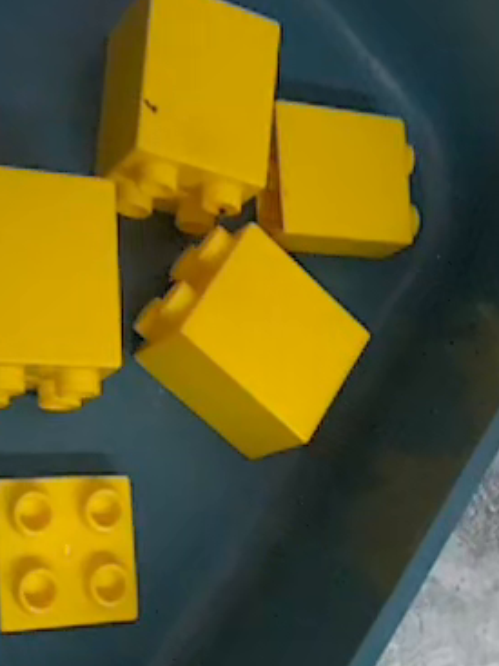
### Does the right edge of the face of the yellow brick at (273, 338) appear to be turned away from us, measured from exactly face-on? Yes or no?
yes

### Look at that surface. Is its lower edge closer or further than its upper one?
closer

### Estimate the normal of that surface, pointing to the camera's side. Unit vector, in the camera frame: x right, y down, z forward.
[0.40, -0.18, -0.90]

